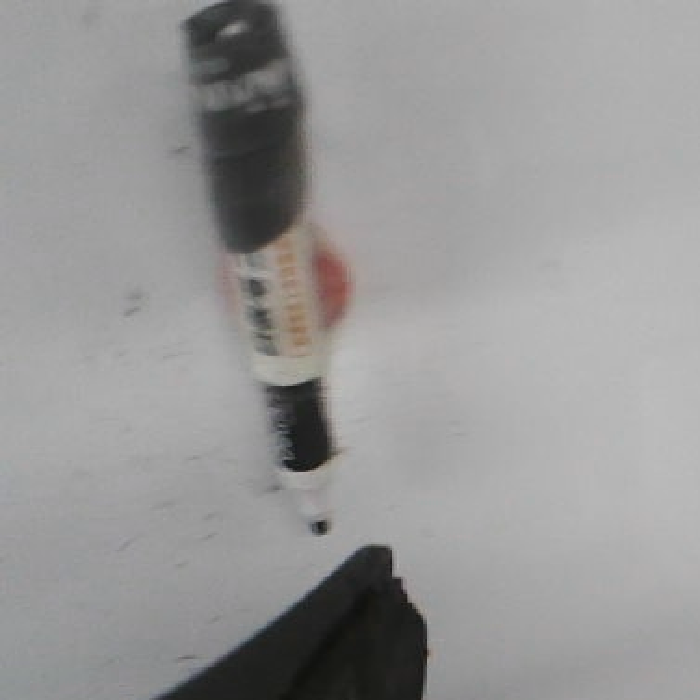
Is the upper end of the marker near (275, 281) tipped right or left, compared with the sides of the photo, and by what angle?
left by 9 degrees
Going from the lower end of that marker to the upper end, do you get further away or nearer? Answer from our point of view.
nearer
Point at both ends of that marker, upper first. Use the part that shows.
(228, 0) and (316, 535)
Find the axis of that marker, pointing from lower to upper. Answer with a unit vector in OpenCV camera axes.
(-0.08, -0.80, -0.59)
